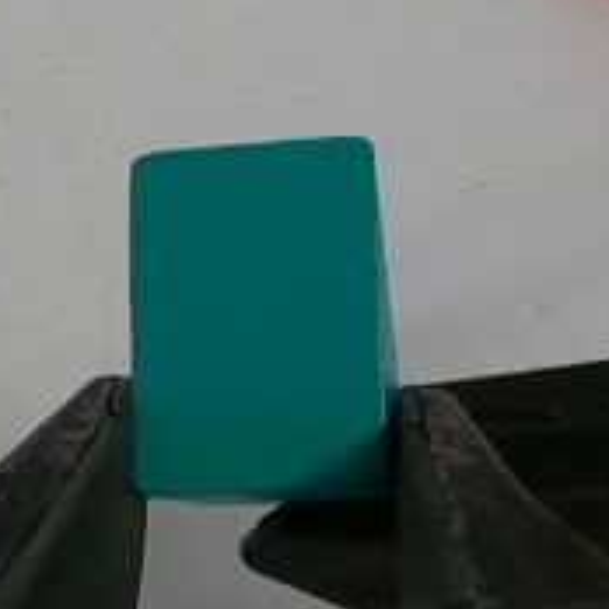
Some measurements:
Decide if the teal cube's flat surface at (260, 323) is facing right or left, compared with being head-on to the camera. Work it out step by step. Normal (right, down, forward): x=-0.15, y=-0.14, z=-0.98
Result: Left.
